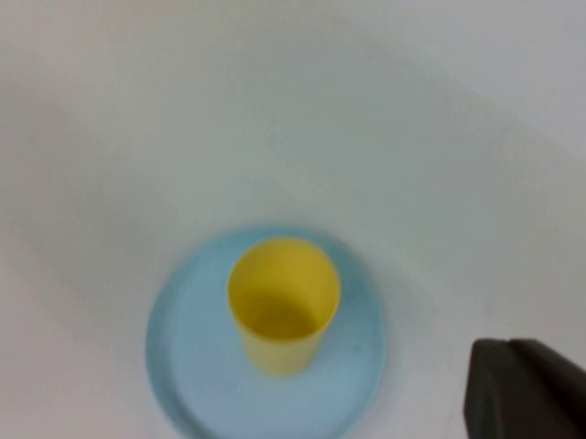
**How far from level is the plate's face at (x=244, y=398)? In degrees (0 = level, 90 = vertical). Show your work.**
Normal (right, down, forward): (0.04, -0.46, -0.89)
Up: (0.02, -0.50, -0.87)
Result: 3 deg

